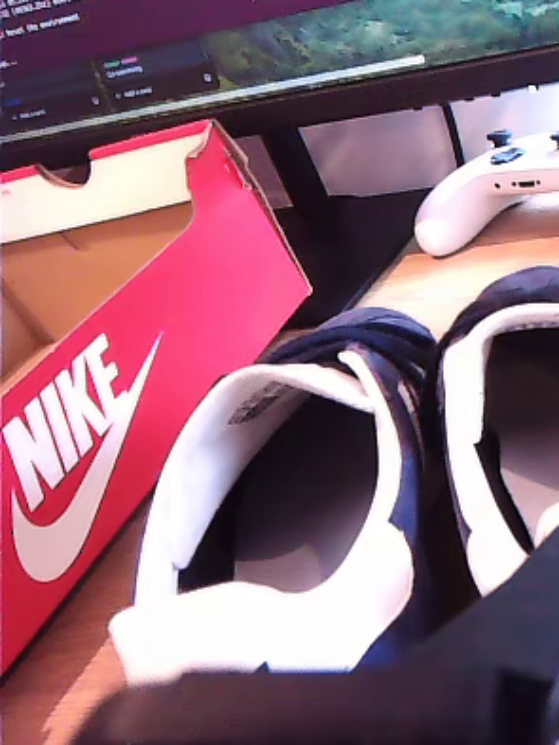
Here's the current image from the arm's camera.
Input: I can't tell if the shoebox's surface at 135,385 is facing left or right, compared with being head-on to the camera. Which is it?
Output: right
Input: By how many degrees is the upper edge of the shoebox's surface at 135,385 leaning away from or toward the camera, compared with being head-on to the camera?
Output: away by 8 degrees
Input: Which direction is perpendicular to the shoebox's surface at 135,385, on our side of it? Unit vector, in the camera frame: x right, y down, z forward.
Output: (0.82, -0.10, -0.57)
